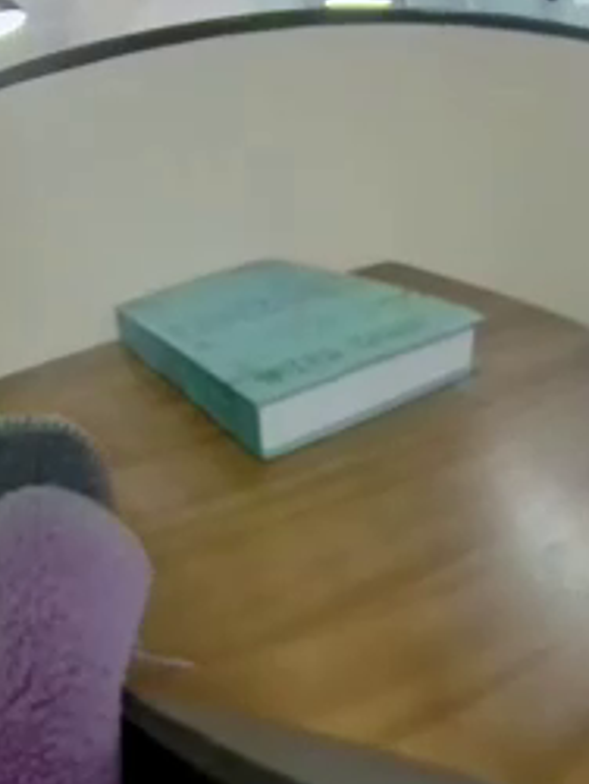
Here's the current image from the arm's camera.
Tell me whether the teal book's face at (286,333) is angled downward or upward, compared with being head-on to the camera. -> up
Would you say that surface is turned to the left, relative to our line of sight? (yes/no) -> yes
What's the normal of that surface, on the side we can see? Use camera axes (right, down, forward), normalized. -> [-0.07, -0.88, -0.48]
